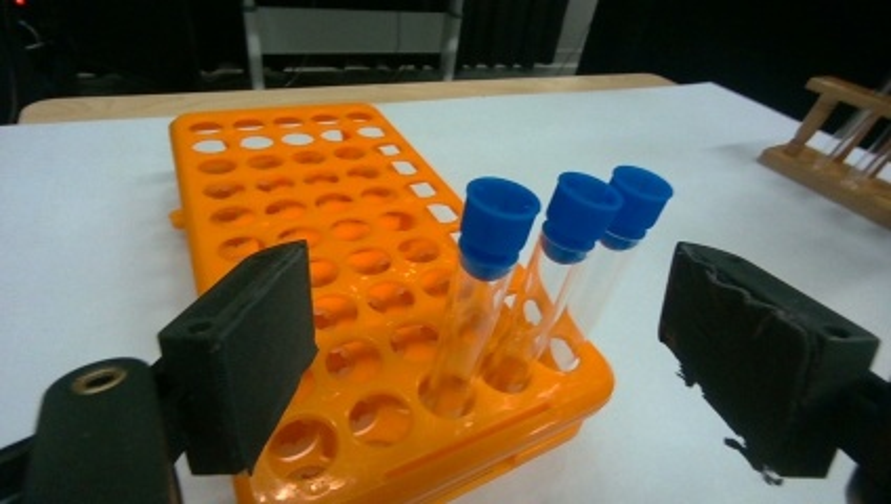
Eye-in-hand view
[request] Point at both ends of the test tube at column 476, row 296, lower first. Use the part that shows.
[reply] column 443, row 416 and column 508, row 180
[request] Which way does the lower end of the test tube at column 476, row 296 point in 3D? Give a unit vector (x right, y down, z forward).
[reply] (-0.13, 0.72, 0.68)
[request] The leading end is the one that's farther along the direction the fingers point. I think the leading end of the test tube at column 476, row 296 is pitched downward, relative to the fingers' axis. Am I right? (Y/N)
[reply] Y
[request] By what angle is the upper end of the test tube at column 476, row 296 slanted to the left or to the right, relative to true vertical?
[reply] 0 degrees
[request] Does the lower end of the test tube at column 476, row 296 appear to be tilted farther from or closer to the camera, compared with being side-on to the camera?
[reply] farther
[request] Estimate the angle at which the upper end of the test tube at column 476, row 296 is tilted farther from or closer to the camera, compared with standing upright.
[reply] closer by 4 degrees
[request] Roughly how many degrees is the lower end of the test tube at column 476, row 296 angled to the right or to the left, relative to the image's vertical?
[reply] left by 16 degrees
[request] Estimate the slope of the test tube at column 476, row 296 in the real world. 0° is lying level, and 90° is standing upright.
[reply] 86 degrees
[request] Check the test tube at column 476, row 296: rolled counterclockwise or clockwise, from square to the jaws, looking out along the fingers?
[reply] CW
